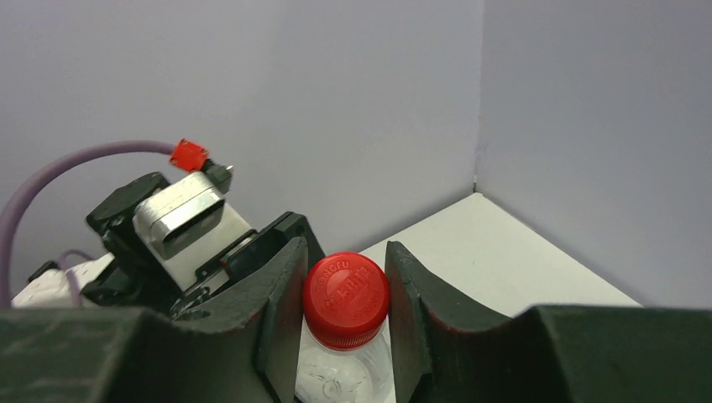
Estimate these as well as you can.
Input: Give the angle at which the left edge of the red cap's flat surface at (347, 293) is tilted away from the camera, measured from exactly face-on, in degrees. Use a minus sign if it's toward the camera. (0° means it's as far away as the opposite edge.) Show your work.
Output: Normal (right, down, forward): [0.04, -0.55, -0.84]
Result: -1
